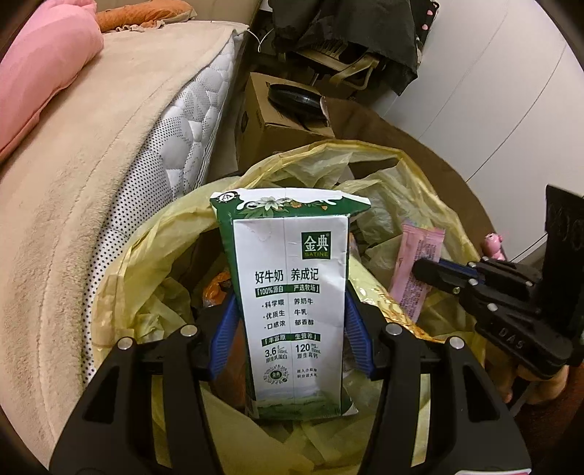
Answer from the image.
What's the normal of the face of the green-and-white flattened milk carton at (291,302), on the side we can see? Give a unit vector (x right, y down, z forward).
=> [0.08, 0.00, -1.00]
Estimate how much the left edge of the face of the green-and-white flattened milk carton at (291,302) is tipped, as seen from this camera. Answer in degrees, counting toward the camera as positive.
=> 4
